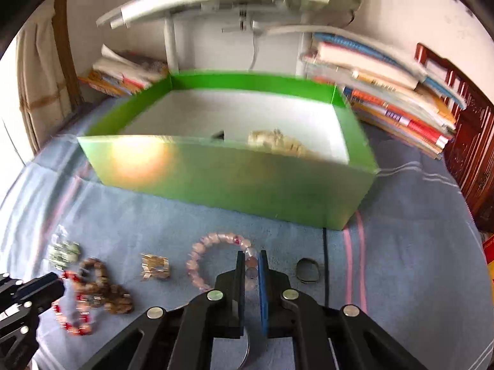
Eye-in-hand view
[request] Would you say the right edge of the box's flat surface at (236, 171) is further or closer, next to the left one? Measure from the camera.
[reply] Closer
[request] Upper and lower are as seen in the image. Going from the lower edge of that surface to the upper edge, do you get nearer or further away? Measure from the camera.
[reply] Nearer
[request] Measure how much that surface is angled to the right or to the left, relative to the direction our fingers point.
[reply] 15 degrees to the left
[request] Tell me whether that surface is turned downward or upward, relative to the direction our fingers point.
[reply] Downward
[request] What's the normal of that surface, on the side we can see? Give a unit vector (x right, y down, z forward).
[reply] (-0.23, 0.70, -0.67)
